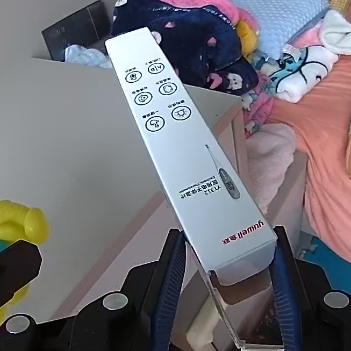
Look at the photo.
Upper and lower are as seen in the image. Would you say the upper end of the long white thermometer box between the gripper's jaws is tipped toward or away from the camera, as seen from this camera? Away from the camera
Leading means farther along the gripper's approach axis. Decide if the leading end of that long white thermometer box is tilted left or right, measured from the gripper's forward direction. Left
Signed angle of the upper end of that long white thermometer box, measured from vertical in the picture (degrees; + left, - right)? 27
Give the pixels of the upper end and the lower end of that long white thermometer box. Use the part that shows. <123, 31> and <250, 277>
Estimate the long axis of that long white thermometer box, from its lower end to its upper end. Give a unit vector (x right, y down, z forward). x=-0.36, y=-0.75, z=0.55
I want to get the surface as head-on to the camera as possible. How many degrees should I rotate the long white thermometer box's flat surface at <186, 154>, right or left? Turn it 7 degrees right
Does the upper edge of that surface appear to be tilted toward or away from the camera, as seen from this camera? Away from the camera
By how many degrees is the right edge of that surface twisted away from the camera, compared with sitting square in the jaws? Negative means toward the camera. 0
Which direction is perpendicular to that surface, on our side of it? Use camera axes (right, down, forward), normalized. x=-0.13, y=-0.55, z=-0.83
